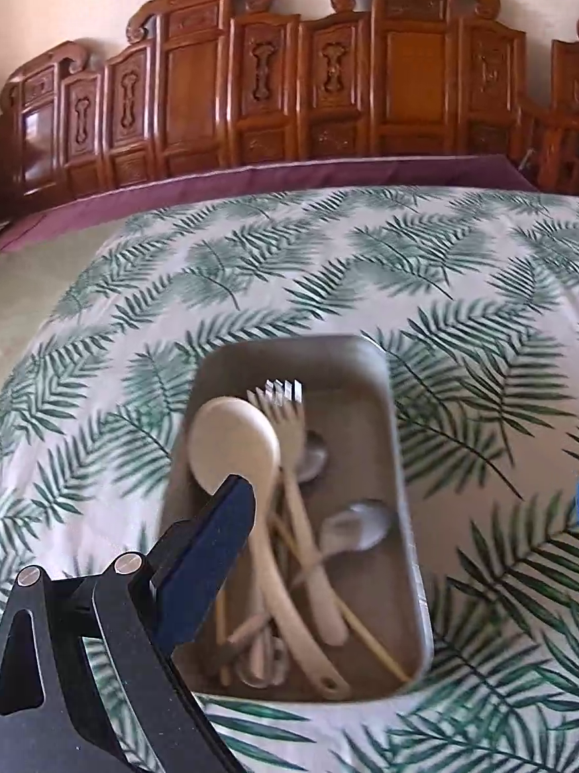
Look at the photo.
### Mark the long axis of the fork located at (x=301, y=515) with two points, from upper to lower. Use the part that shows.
(x=281, y=379) and (x=332, y=647)

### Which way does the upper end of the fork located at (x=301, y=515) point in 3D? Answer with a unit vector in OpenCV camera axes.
x=-0.10, y=-0.83, z=0.56

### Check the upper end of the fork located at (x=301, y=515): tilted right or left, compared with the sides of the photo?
left

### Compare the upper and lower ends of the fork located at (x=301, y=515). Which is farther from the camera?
upper

